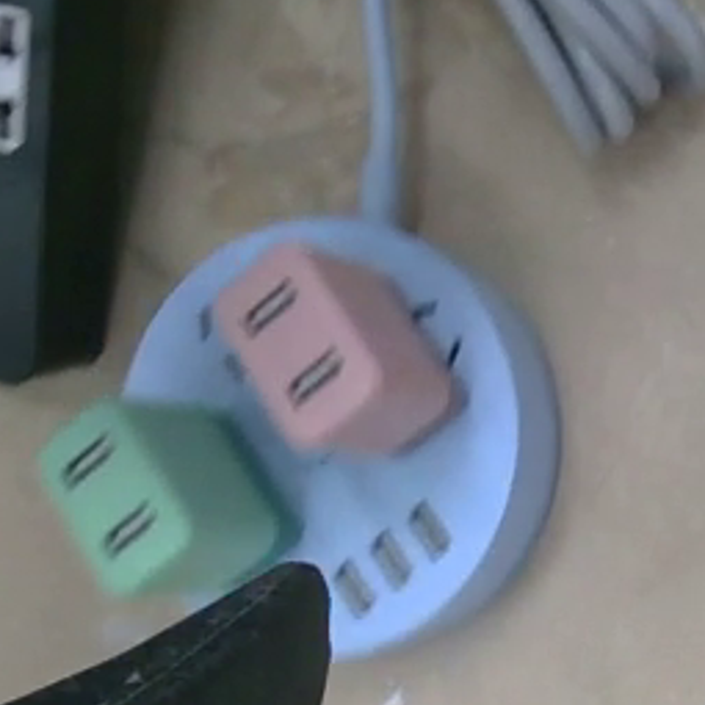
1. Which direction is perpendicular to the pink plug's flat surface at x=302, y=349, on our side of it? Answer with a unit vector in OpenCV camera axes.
(-0.47, -0.12, -0.88)
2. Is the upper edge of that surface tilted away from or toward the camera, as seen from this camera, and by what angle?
8 deg away
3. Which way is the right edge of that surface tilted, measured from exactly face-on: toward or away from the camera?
toward
